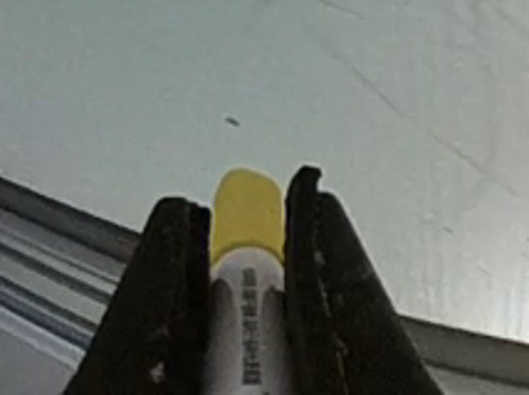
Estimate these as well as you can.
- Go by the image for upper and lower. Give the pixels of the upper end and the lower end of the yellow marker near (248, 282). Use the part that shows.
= (249, 171) and (247, 394)
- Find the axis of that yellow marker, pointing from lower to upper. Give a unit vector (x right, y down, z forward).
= (-0.01, -0.62, 0.78)
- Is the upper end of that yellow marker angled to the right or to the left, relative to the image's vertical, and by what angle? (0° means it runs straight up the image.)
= 0 degrees
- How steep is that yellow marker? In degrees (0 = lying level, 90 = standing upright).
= 58 degrees
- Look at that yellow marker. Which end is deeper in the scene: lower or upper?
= the upper end
